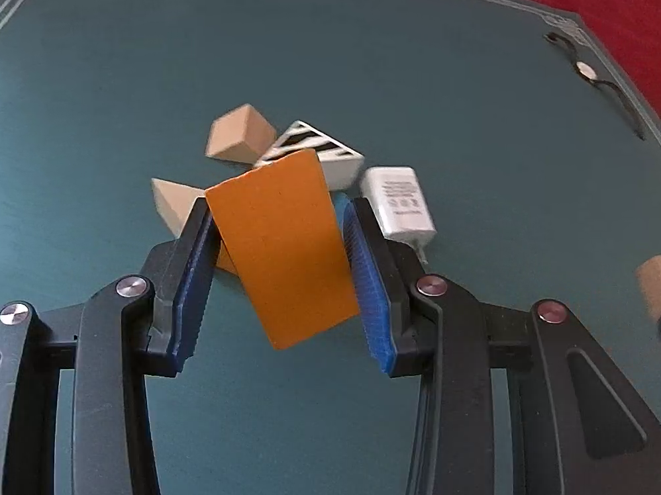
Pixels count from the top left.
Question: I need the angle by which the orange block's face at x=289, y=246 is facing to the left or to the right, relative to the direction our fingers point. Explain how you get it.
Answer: Normal (right, down, forward): x=0.35, y=0.42, z=-0.84
Fingers: x=-0.11, y=-0.58, z=0.81
Result: right by 14 degrees

